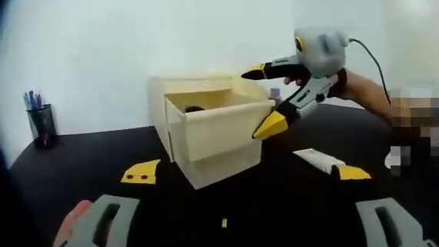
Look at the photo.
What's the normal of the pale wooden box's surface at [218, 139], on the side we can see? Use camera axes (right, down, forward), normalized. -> x=0.47, y=0.43, z=-0.77
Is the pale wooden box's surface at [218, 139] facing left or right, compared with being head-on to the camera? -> Right
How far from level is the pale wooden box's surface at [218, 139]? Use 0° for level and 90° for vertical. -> 79°
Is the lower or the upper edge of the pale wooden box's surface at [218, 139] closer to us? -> Upper
